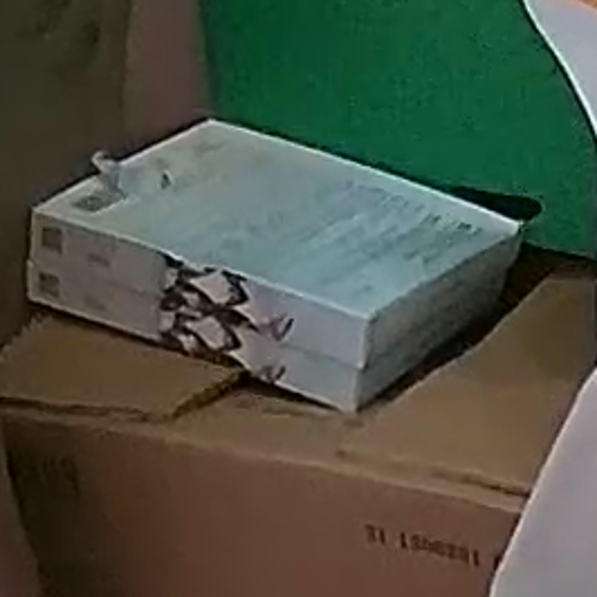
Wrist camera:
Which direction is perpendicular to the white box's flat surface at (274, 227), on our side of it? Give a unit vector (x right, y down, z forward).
x=0.06, y=-0.84, z=-0.53
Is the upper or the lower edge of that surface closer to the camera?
Lower
